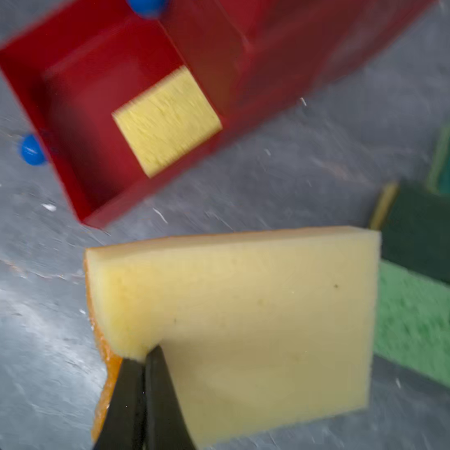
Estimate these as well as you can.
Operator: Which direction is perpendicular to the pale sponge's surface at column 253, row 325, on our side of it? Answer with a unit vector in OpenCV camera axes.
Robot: x=0.44, y=0.12, z=-0.89
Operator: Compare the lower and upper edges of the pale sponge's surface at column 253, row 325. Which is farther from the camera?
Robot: Lower
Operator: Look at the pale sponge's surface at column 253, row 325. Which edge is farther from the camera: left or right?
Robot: Right
